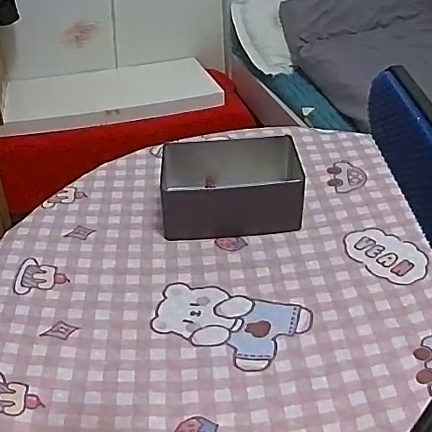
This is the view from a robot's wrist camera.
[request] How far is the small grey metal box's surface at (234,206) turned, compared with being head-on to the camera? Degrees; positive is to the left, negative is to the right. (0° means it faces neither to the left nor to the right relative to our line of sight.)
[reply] -7
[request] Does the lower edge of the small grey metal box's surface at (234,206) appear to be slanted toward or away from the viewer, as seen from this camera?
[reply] away from the viewer
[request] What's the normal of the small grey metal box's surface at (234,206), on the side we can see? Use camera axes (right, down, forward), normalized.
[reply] (0.06, 0.62, -0.79)
